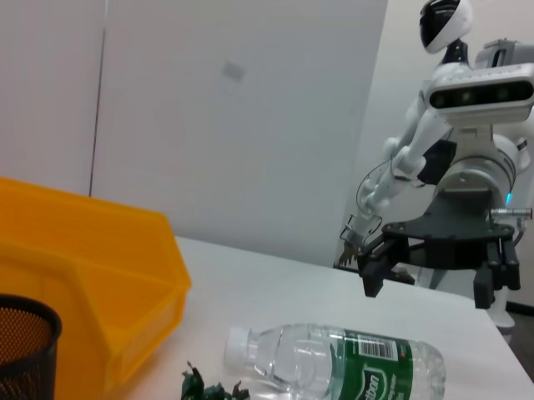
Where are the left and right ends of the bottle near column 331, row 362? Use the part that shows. column 224, row 356 and column 445, row 369
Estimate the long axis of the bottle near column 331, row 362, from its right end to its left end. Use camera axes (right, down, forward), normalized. x=-0.95, y=0.04, z=0.30
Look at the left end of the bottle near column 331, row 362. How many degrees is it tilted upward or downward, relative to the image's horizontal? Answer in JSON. {"direction": "up", "degrees": 3}
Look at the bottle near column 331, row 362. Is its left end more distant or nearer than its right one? more distant
